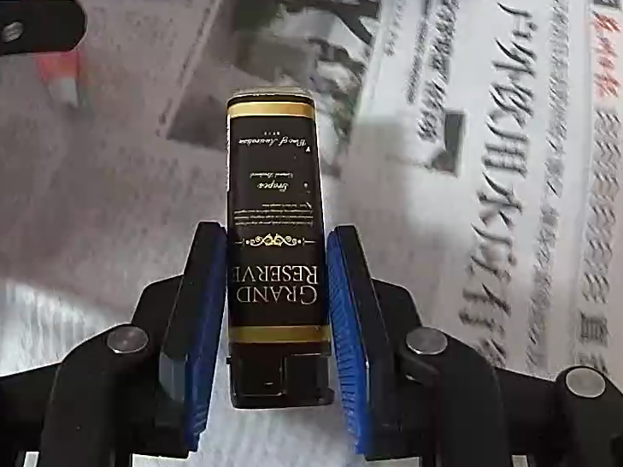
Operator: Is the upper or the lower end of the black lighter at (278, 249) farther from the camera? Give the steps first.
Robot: Ends: upper (276, 89); lower (281, 407)
Axis, lower to upper (right, down, forward): x=-0.04, y=-0.97, z=0.22
Result: the upper end
